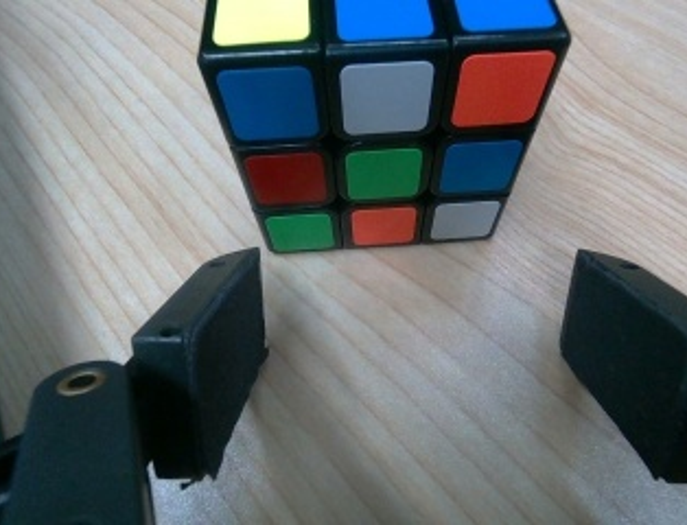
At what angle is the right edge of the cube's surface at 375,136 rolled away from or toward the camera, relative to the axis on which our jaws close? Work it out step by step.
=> Normal (right, down, forward): (0.05, 0.87, -0.50)
Line between the fingertips: (1.00, 0.01, -0.04)
Result: Away by 4 deg
